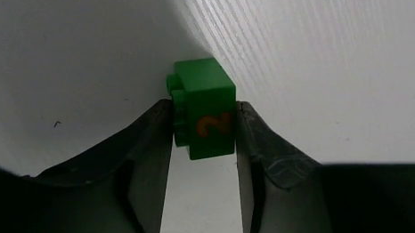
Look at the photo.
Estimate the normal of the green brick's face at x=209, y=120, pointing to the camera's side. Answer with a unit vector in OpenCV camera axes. (0.25, 0.46, -0.85)
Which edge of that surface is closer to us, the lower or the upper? the upper edge
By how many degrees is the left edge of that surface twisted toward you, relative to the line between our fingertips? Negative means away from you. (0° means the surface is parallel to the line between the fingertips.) 17
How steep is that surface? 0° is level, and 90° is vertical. 1°
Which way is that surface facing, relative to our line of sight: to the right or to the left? to the right
